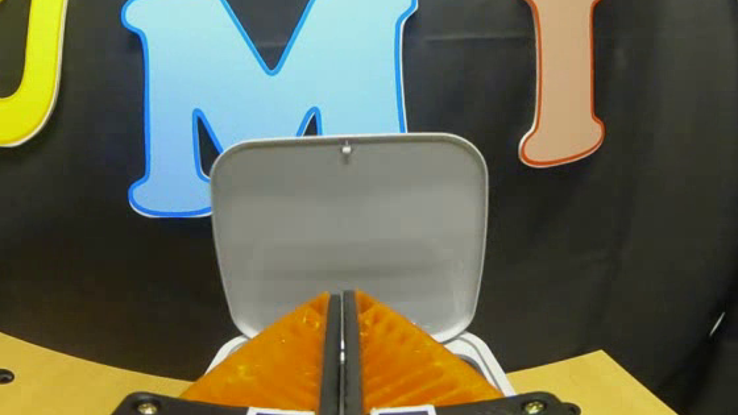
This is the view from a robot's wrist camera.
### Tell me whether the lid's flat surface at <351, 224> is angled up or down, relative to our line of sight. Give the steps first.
Normal (right, down, forward): [0.05, 0.39, -0.92]
Result: down

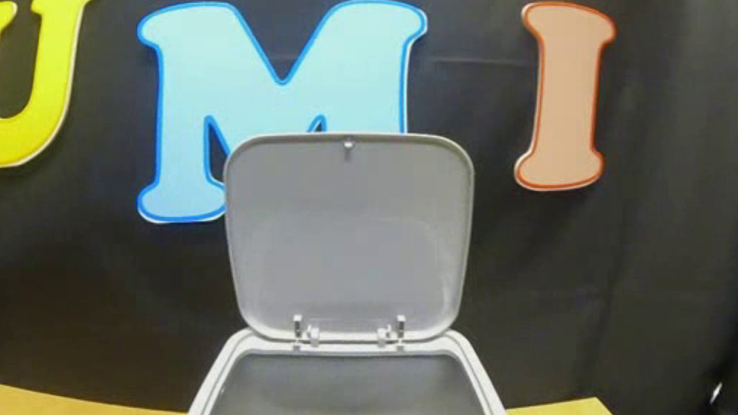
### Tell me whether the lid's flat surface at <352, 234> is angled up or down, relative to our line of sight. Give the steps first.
Normal (right, down, forward): [0.03, 0.30, -0.95]
Result: down

